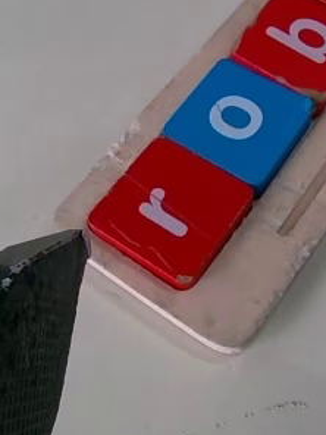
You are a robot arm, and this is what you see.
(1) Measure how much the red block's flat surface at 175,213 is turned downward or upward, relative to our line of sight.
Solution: 20° upward.
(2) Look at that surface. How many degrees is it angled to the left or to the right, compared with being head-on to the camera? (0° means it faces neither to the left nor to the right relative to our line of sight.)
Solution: 4° to the left.
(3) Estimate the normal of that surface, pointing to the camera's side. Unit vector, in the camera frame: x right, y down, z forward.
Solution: (-0.08, -0.34, -0.94)
